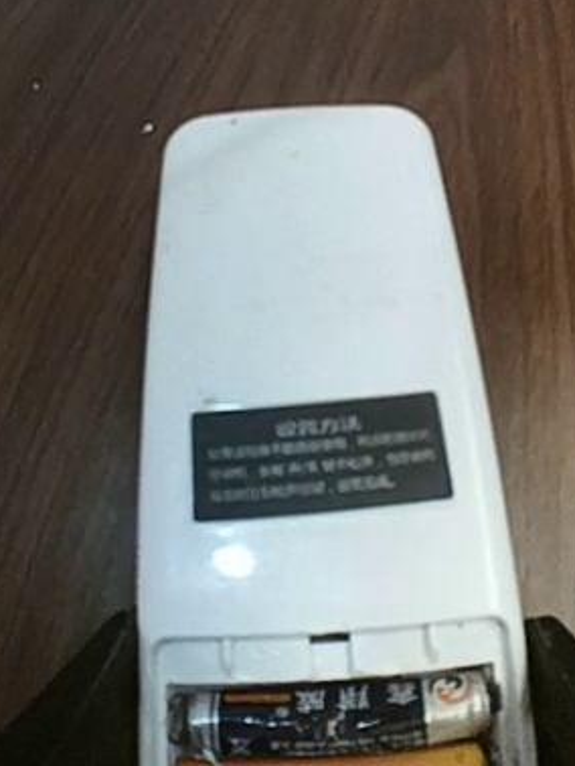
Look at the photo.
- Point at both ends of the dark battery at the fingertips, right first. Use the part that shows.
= [497, 702] and [170, 717]
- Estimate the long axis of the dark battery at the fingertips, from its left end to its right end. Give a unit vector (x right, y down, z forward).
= [0.99, -0.06, -0.09]
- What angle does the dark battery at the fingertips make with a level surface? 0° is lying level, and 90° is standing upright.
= 1°
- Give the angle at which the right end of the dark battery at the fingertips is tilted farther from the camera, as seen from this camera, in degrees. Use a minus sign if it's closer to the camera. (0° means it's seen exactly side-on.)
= -3
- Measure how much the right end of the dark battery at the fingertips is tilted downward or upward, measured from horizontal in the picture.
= 3° up
